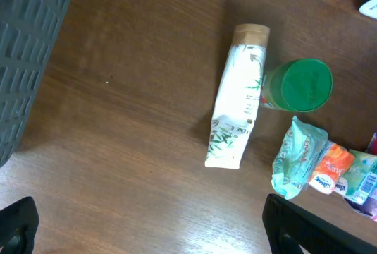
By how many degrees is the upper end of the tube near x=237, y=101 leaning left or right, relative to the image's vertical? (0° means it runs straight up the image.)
right by 13 degrees
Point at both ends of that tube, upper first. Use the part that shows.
x=255, y=24 and x=221, y=170
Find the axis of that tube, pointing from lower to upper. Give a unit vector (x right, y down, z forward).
(0.20, -0.98, -0.09)
